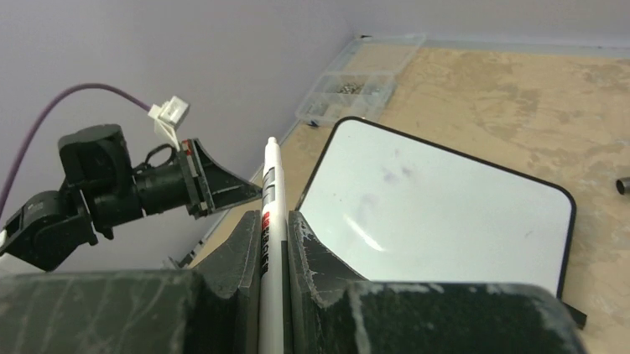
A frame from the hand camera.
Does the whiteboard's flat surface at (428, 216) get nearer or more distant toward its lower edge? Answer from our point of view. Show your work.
Normal (right, down, forward): (-0.02, -0.37, -0.93)
Result: Nearer.
